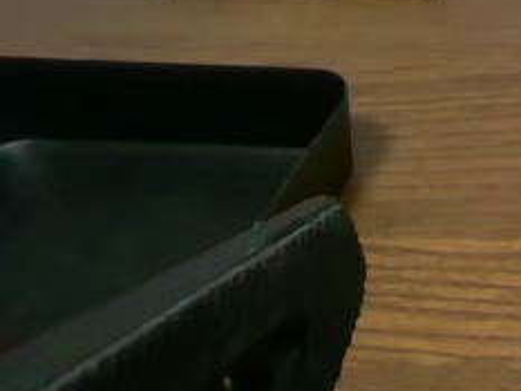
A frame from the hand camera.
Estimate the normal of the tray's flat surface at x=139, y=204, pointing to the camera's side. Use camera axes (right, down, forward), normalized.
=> [-0.31, -0.70, -0.65]
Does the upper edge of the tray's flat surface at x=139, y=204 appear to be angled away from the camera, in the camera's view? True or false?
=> True.
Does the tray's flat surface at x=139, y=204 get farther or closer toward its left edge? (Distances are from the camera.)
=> Farther.
